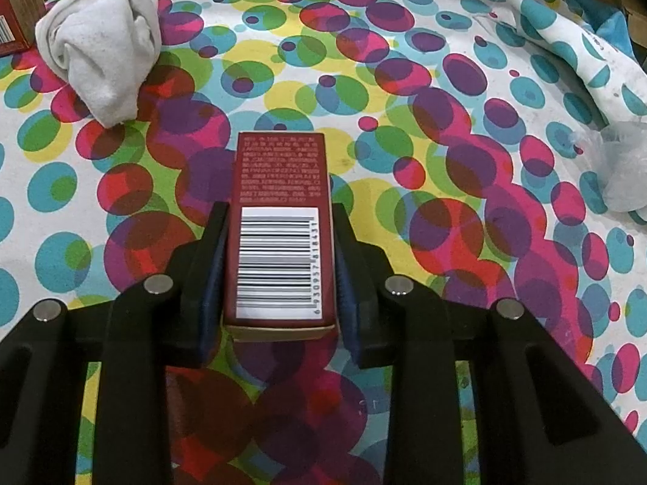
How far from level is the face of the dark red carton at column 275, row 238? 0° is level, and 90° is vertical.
2 deg

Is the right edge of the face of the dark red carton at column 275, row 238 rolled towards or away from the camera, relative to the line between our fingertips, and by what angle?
towards the camera by 1 deg

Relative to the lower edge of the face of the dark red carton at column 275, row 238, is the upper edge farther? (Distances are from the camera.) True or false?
true

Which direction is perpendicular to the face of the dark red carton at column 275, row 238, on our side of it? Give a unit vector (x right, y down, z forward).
(0.10, -0.33, -0.94)

